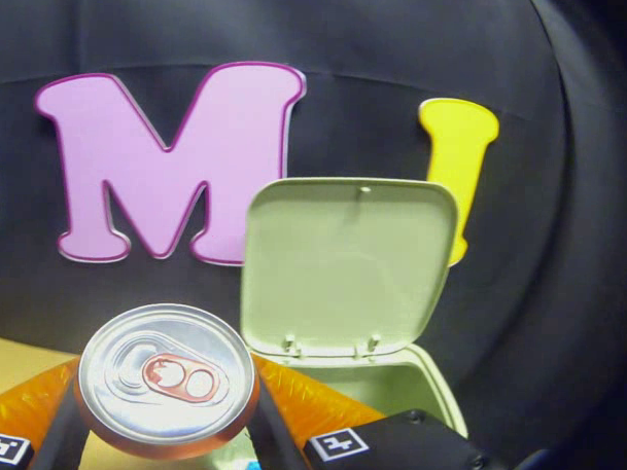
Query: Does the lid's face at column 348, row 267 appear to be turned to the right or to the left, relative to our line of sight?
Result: Right.
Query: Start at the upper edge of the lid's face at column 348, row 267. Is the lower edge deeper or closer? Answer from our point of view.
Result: Deeper.
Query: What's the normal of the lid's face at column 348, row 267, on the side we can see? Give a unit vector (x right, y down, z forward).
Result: [0.11, 0.30, -0.95]
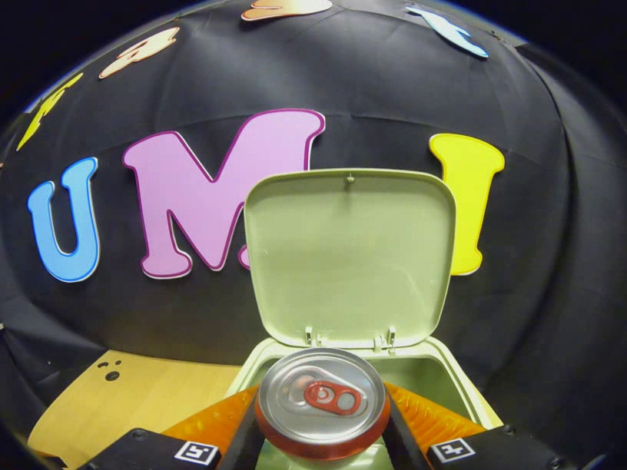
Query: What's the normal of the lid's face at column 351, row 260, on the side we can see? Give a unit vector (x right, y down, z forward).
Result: [-0.12, 0.15, -0.98]
